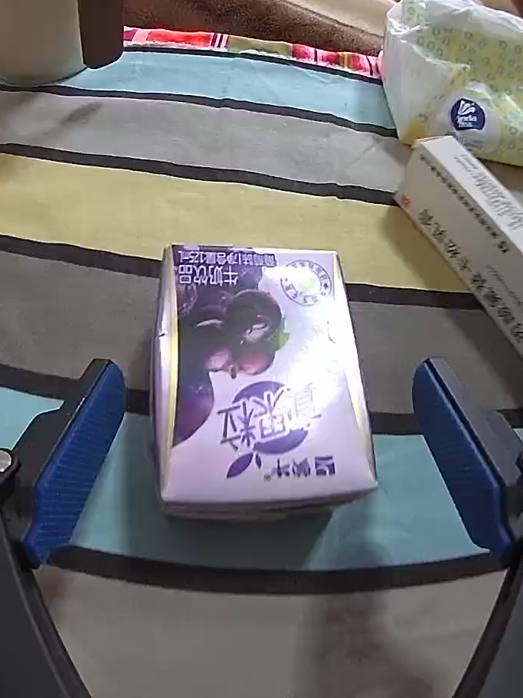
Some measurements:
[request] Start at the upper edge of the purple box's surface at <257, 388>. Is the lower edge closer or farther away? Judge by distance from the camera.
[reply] Closer
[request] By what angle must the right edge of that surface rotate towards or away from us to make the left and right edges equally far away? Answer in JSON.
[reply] {"turn": "towards", "degrees": 8}
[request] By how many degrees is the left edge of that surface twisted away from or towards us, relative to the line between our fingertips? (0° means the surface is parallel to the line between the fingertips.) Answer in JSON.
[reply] {"direction": "towards", "degrees": 8}
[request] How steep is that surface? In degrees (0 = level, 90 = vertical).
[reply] 1°
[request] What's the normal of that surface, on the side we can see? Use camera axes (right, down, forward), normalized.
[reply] x=0.13, y=-0.42, z=-0.90
